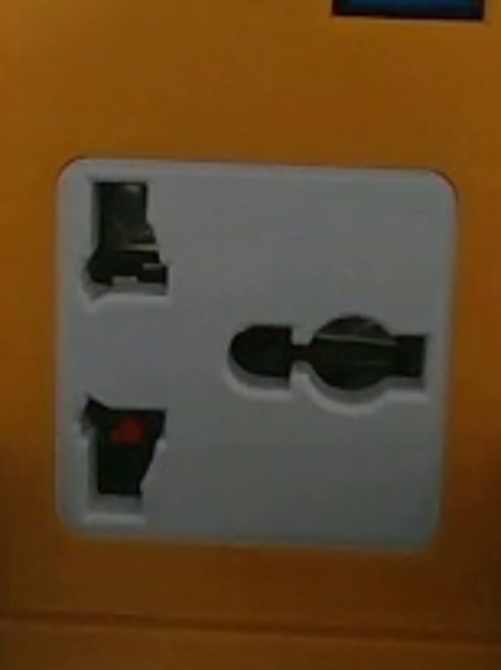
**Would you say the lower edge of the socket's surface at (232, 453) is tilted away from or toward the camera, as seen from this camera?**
away

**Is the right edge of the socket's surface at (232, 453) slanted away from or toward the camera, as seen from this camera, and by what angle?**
toward by 3°

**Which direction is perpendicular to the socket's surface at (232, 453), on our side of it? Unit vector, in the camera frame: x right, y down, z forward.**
[-0.04, 0.25, -0.97]

